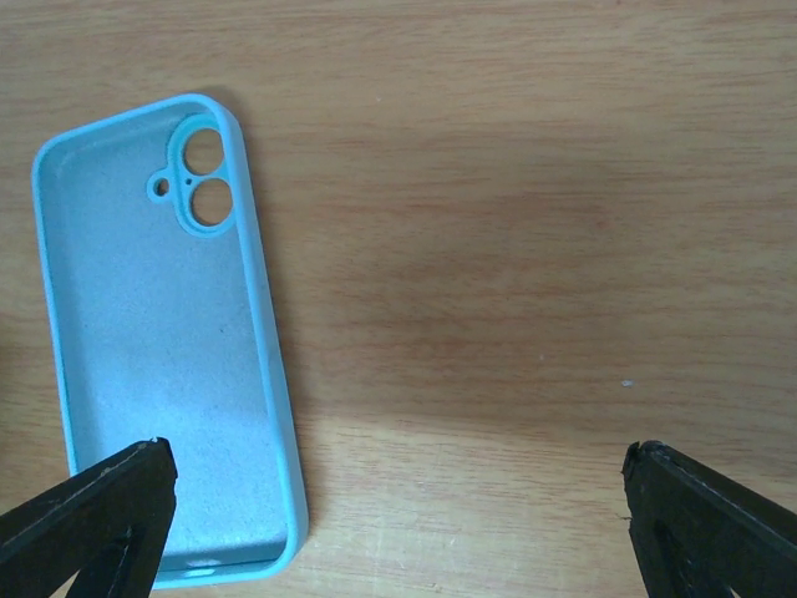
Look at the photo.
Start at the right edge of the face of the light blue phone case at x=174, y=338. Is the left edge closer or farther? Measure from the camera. Farther
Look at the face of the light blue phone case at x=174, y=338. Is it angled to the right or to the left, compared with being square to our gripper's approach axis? Left
